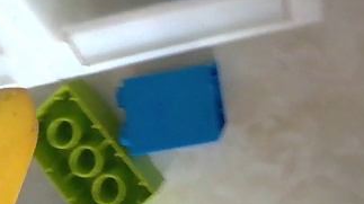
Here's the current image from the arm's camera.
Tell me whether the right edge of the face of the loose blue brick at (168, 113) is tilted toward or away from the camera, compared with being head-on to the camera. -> Toward.
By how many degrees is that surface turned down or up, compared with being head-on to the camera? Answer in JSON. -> {"direction": "down", "degrees": 8}
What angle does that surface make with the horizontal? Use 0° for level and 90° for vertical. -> 2°.
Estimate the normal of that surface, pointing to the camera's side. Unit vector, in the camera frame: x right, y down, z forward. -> x=-0.19, y=0.11, z=-0.98
